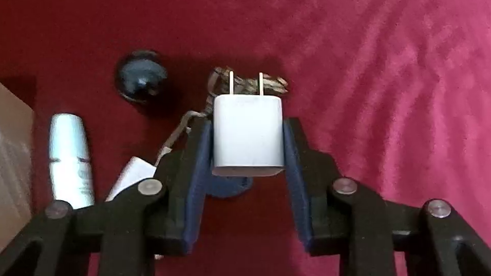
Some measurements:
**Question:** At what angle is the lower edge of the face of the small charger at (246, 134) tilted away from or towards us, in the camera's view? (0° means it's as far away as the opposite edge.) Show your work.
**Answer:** Normal (right, down, forward): (0.06, -0.12, -0.99)
Result: Towards by 8°

